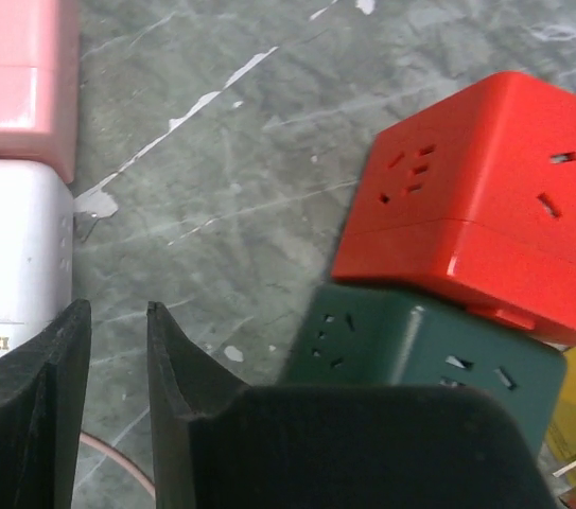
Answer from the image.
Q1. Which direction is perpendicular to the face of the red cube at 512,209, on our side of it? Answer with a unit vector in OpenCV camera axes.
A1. (0.35, -0.04, -0.94)

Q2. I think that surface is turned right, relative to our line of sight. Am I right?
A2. yes

